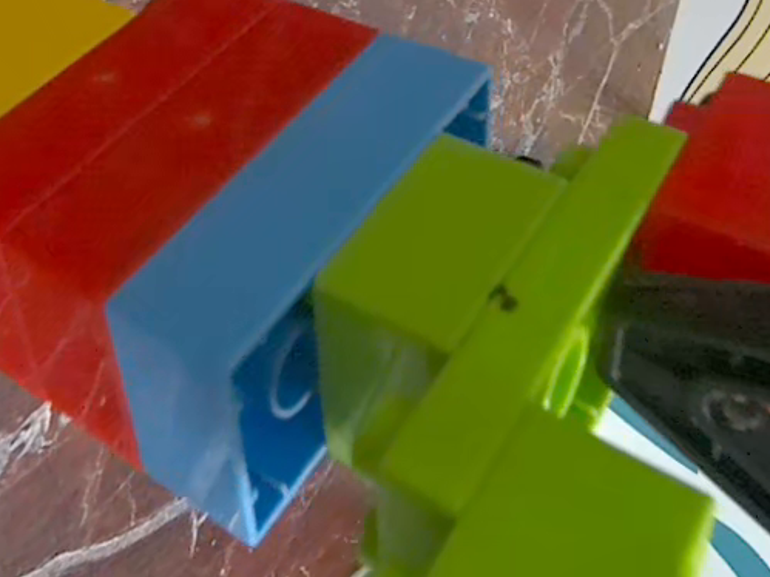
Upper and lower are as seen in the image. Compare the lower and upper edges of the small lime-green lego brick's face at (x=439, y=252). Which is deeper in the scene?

upper

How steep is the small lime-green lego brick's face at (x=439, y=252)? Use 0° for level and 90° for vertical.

87 deg

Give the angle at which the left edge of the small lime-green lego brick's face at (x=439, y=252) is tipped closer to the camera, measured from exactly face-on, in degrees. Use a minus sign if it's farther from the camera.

3

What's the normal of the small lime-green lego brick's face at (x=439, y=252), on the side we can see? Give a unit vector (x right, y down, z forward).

[0.00, -0.67, -0.74]

